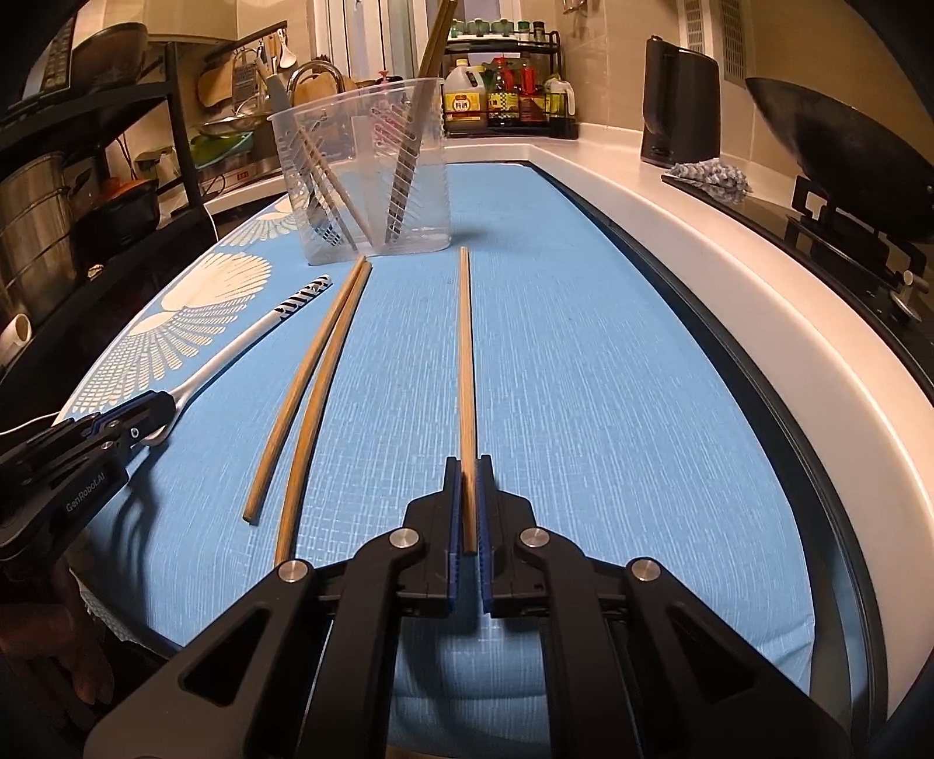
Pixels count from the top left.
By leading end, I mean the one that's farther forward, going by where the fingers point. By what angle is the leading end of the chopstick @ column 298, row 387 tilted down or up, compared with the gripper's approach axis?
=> Up by 28°
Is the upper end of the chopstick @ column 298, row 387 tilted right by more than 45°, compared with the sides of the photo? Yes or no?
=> No
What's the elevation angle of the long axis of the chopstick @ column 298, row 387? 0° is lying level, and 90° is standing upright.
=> 0°
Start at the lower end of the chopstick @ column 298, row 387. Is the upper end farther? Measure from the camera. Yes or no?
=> Yes
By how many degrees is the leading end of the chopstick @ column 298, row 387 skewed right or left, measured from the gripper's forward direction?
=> Left by 1°
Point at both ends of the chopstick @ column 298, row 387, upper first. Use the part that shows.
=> column 364, row 258 and column 248, row 522
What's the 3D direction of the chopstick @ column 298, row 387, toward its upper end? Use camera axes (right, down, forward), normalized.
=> [-0.02, -0.67, 0.74]
